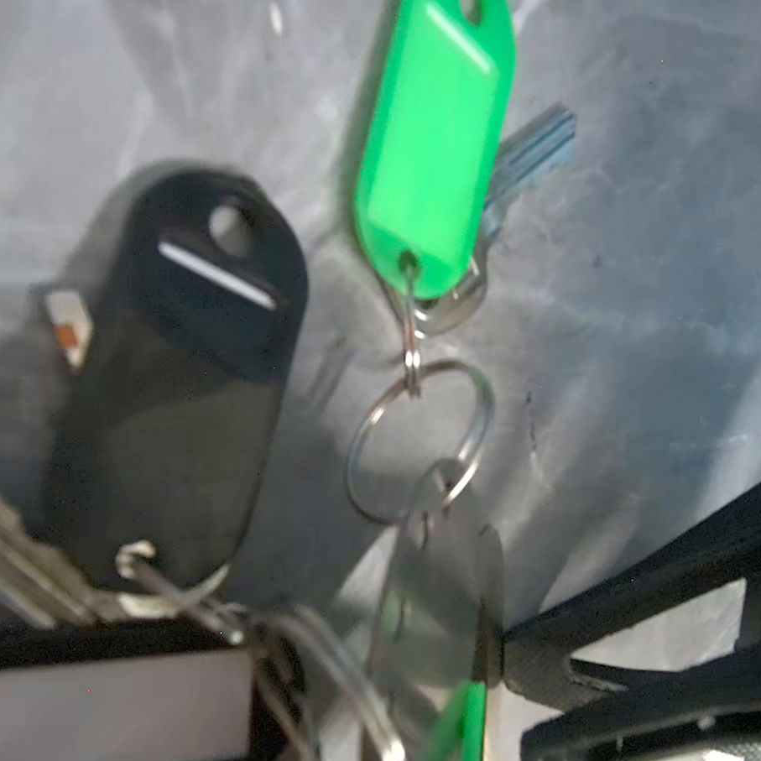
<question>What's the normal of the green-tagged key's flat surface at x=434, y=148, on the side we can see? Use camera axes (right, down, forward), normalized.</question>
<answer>[0.52, 0.01, -0.85]</answer>
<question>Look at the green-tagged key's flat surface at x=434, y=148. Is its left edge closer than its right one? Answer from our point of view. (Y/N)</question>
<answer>Y</answer>
